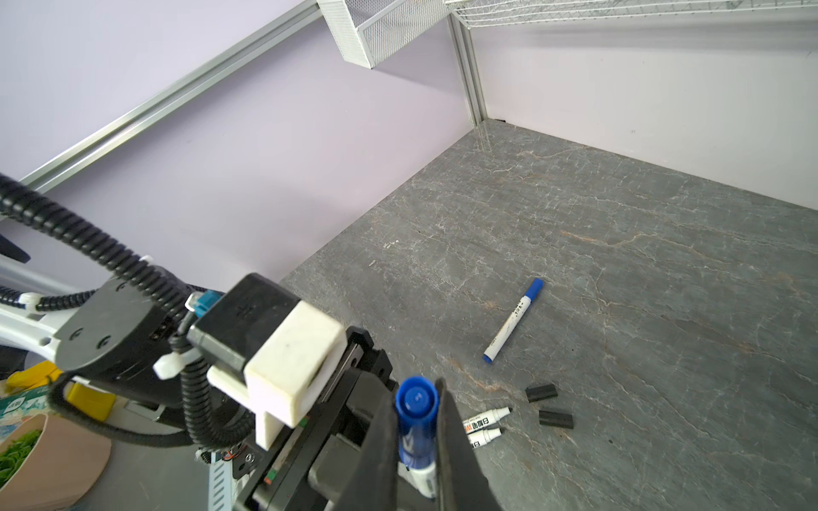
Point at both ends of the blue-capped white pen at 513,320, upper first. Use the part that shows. 540,279 and 485,360
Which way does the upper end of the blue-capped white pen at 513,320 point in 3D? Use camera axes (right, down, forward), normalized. [0.66, -0.70, 0.27]
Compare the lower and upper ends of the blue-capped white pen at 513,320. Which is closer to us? the lower end
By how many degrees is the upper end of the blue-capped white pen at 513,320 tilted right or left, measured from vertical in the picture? right by 34°
